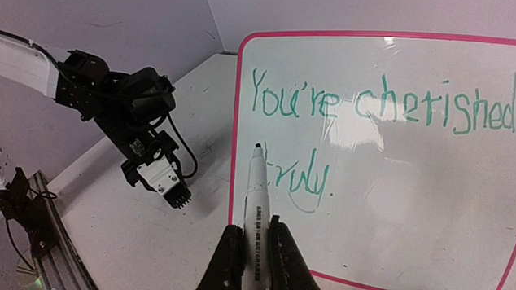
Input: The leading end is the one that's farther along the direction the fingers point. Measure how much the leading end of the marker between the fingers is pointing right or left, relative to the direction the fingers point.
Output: right by 2°
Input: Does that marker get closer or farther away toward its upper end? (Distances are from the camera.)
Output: farther away
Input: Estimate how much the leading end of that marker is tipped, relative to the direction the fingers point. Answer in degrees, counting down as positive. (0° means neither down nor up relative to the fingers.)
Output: 4
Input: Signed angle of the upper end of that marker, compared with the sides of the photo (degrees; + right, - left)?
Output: 2
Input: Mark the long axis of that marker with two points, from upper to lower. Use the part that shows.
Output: (259,143) and (255,289)
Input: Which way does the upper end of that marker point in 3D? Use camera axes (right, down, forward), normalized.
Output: [0.02, -0.54, 0.84]
